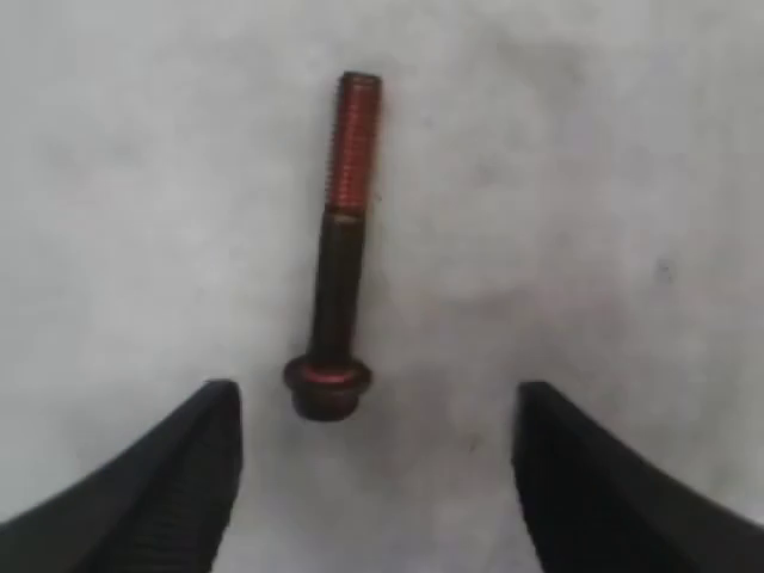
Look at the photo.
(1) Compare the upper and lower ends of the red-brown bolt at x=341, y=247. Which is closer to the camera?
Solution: The upper end.
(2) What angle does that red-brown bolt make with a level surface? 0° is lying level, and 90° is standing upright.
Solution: 3°.
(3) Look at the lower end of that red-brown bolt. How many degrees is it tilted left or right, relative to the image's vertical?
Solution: 7° left.
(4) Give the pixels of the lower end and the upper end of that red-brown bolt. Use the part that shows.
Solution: x=319, y=420 and x=362, y=73
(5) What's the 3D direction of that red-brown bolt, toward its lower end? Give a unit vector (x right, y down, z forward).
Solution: x=-0.14, y=0.95, z=0.29
